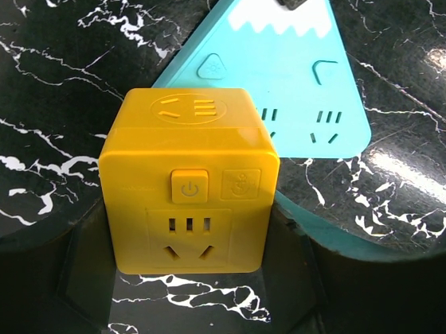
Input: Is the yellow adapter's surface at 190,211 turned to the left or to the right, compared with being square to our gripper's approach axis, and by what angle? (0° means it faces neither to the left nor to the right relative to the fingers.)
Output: 2° right
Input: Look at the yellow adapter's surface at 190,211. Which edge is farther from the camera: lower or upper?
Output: lower
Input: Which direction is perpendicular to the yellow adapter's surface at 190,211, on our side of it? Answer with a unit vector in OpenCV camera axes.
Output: (0.10, 0.54, -0.84)
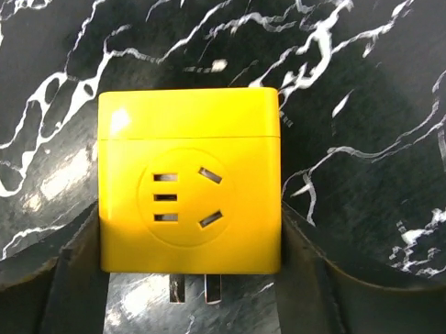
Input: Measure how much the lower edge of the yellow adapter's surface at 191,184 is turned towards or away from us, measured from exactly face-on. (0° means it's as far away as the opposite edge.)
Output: 6° away
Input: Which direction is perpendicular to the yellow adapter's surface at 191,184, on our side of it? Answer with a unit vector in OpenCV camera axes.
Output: (0.01, 0.05, -1.00)
